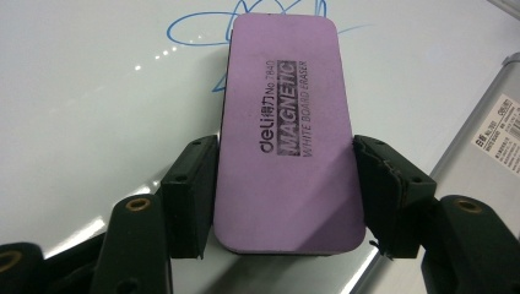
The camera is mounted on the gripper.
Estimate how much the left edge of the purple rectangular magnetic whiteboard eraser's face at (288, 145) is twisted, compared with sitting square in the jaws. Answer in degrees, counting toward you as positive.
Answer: 3
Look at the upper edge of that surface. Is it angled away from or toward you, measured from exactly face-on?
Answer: Away
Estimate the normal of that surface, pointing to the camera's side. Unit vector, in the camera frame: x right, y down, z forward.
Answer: [0.04, -0.40, -0.91]
